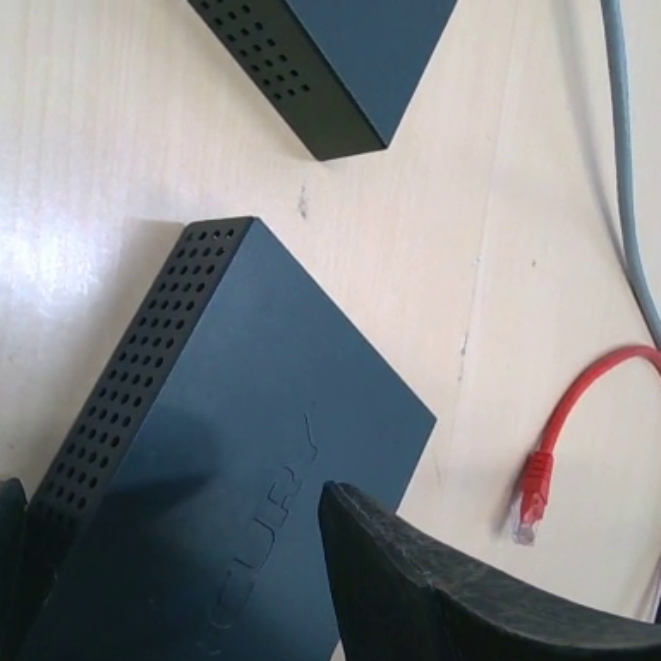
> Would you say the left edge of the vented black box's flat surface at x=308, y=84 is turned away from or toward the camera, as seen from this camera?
away from the camera
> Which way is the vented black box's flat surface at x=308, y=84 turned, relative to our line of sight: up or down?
down
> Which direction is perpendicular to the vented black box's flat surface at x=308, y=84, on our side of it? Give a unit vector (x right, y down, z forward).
[-0.37, 0.85, -0.38]
